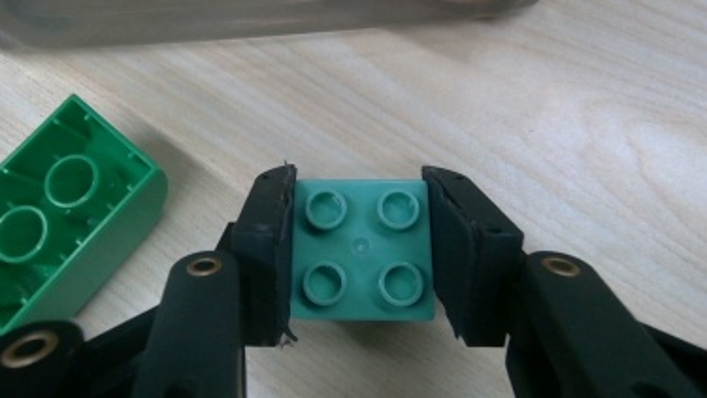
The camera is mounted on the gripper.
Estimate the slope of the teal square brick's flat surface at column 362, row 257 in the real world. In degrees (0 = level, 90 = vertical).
2 degrees

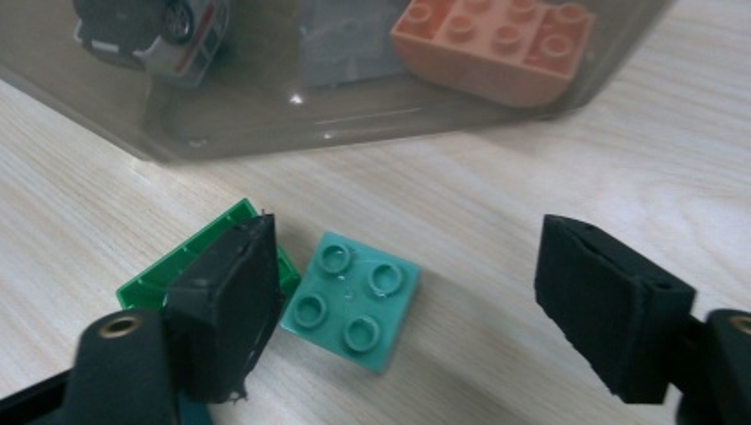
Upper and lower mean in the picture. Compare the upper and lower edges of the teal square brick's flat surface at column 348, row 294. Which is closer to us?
The lower edge

